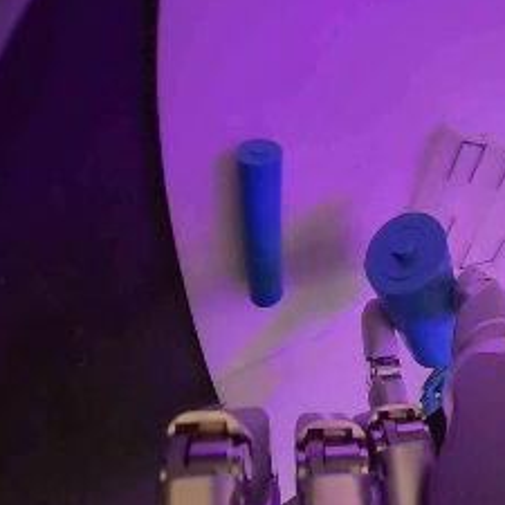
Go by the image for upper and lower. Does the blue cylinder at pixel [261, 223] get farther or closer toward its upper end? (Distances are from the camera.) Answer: closer
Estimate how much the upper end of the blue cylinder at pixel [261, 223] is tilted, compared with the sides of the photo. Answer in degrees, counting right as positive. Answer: -2
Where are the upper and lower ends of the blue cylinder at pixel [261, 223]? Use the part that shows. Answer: [260, 139] and [266, 305]
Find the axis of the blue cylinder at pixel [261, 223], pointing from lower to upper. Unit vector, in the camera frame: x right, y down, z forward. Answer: [-0.09, -0.77, -0.63]
